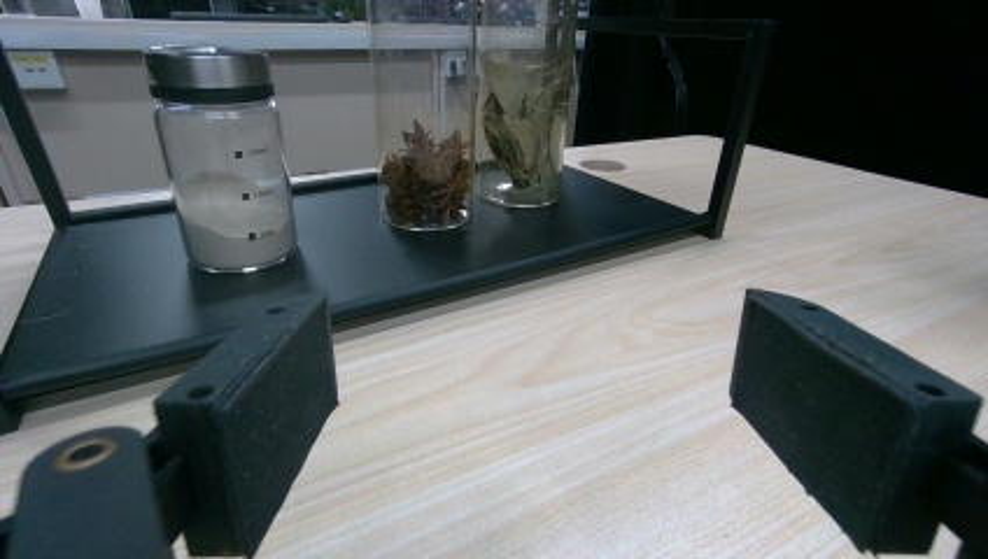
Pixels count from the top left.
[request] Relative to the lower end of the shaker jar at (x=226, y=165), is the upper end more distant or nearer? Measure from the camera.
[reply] nearer
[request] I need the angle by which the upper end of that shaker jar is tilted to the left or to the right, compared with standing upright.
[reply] to the right by 1 degree
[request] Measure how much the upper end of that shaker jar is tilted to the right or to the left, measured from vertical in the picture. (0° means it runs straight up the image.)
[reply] to the left by 10 degrees
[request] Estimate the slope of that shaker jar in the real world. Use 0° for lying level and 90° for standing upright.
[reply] 85 degrees
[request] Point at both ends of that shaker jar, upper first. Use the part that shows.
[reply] (x=206, y=47) and (x=244, y=272)
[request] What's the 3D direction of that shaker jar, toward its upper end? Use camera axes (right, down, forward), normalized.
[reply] [0.04, -0.91, -0.41]
